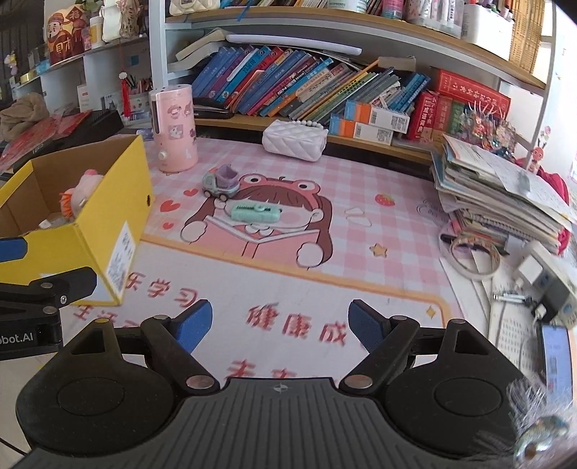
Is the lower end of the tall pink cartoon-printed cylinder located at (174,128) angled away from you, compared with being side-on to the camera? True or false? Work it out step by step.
Ends: lower (182,171); upper (168,86)
Axis, upper to lower (right, down, forward): [-0.03, 0.75, 0.66]
Result: true
